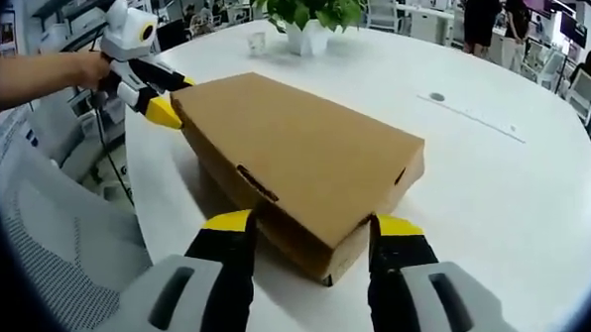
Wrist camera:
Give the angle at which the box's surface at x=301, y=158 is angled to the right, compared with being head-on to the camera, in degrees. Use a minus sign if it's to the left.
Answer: -4
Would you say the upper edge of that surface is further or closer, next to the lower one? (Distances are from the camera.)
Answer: Further
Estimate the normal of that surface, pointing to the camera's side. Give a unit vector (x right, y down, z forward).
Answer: (-0.07, -0.68, -0.73)
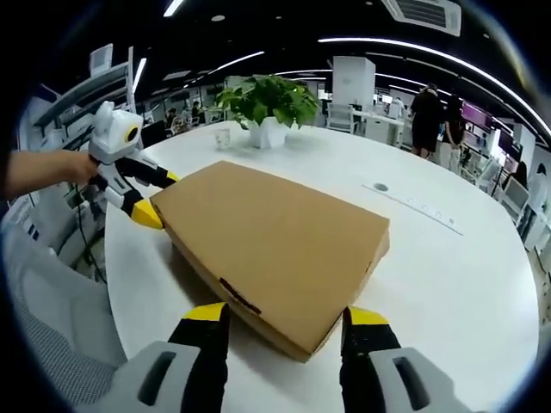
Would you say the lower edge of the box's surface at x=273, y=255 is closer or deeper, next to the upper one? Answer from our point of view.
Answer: Closer
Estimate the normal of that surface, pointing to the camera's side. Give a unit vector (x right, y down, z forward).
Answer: (-0.13, -0.81, -0.57)
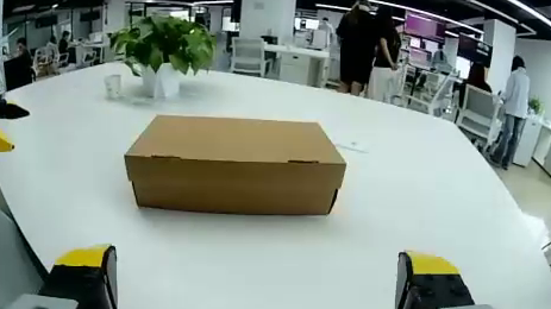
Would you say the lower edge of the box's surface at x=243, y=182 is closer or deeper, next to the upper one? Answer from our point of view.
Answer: Deeper
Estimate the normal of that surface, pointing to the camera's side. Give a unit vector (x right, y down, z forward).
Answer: (0.11, 0.50, -0.86)
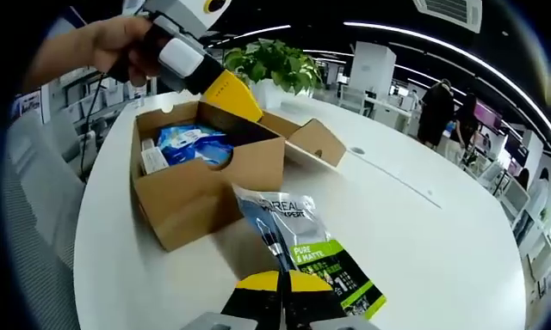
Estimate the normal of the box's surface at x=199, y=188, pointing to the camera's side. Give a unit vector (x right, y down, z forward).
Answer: (0.65, 0.42, -0.63)
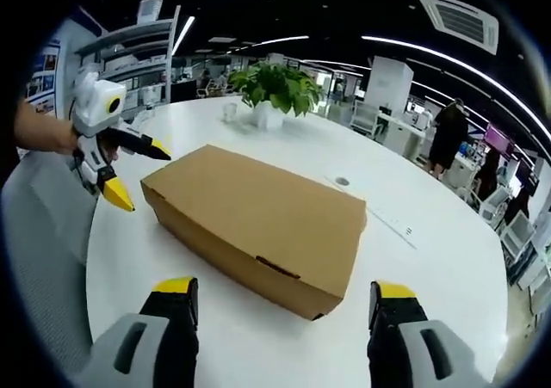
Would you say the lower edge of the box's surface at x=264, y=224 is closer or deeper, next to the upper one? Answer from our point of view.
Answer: Closer
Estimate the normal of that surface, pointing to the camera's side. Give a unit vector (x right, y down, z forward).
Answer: (0.11, -0.80, -0.59)
